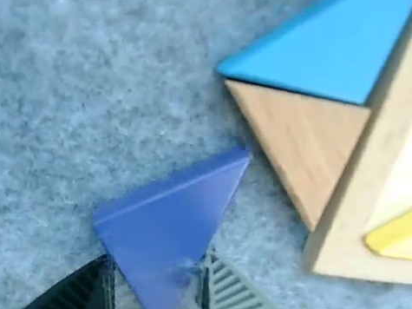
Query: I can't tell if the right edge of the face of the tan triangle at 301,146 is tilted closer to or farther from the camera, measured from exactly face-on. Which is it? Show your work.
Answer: Normal (right, down, forward): (0.14, 0.33, -0.93)
Result: Farther.
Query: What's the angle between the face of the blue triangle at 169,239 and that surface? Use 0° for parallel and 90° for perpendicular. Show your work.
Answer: Normal (right, down, forward): (0.18, 0.38, -0.91)
Other normal: (0.14, 0.33, -0.93)
Result: 4°.
